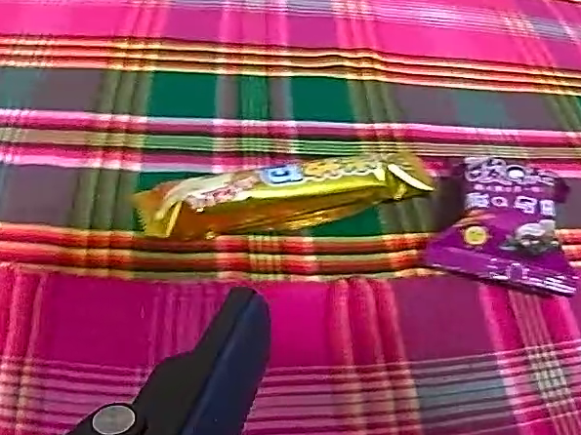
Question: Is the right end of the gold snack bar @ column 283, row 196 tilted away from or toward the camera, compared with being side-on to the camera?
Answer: away

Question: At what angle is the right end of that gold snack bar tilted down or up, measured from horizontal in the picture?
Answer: 10° up

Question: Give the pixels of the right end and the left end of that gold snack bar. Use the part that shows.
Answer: column 432, row 170 and column 136, row 220

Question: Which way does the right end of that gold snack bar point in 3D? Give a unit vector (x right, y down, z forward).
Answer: [0.95, -0.18, 0.25]

